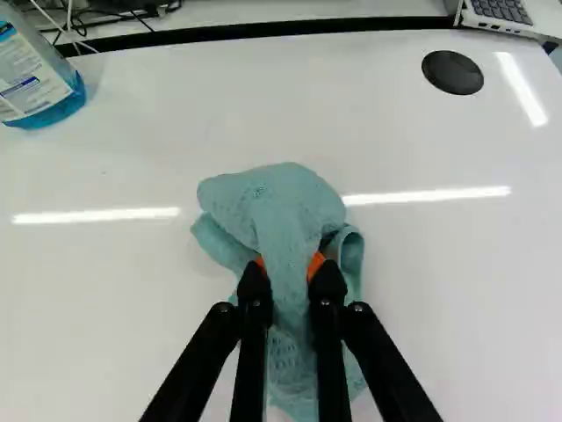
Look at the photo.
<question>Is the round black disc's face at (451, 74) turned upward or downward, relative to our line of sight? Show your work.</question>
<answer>Normal (right, down, forward): x=-0.04, y=-0.34, z=-0.94
Result: upward</answer>
